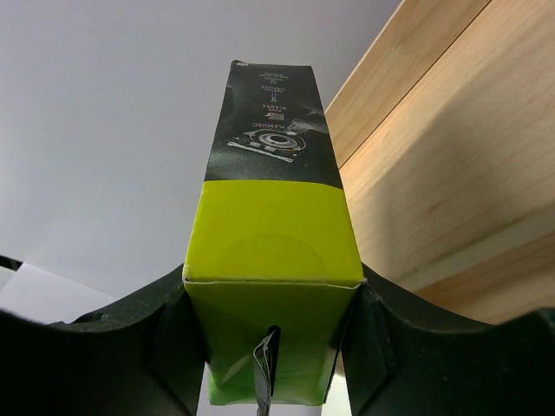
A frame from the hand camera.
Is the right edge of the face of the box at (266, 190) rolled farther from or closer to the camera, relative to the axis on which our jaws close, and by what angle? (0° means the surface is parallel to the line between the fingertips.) Farther from the camera by 4 degrees
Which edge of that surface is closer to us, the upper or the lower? The lower edge
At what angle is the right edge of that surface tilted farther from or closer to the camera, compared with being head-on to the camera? Farther from the camera by 5 degrees
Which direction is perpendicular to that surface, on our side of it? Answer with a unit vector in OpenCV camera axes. (0.08, -0.73, -0.67)
